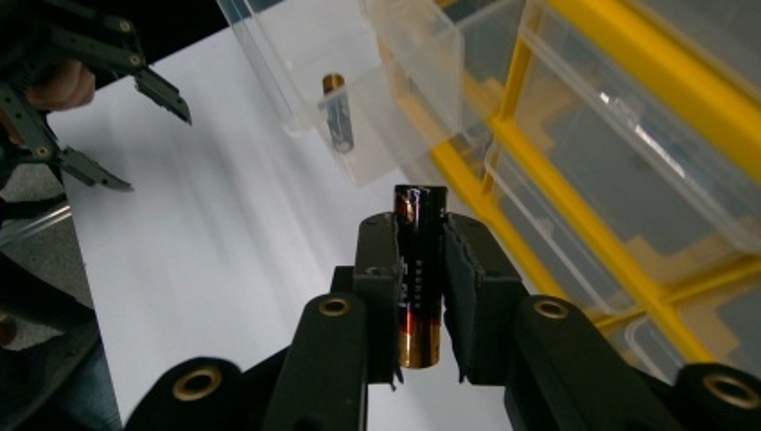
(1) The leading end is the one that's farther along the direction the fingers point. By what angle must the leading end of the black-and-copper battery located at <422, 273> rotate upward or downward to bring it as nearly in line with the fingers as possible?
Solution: turn it down by 69°
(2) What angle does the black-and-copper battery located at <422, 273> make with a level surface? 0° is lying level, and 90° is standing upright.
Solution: 20°
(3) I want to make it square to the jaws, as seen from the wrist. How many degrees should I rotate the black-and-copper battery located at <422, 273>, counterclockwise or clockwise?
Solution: turn it CCW by 1°
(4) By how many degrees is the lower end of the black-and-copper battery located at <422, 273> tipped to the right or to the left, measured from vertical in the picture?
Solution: left by 1°
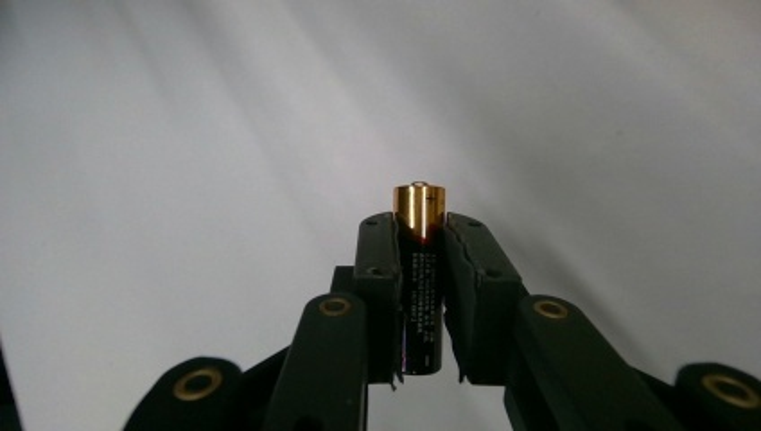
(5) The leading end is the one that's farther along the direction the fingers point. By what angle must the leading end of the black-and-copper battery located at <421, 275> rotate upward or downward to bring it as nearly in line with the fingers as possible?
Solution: turn it down by 63°
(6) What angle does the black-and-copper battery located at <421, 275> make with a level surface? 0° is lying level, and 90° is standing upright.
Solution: 5°
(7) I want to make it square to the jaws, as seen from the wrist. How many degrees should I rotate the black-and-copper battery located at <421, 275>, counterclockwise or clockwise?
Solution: turn it CW by 1°
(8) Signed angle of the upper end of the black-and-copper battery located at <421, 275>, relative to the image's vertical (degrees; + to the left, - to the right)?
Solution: 2
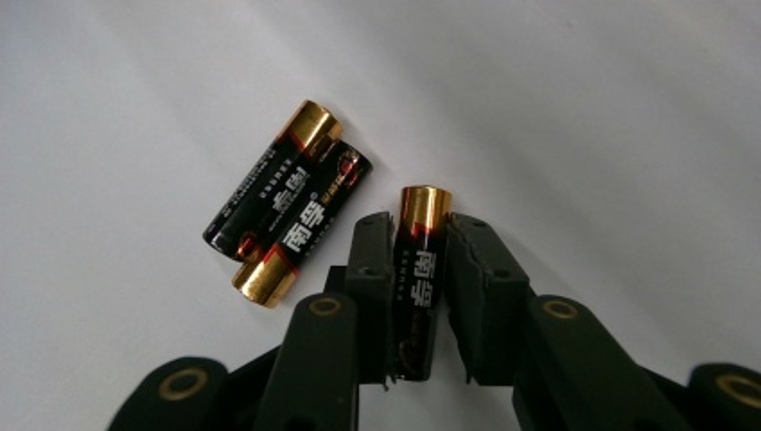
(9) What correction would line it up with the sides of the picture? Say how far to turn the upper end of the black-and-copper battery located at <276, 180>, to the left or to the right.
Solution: turn it left by 36°
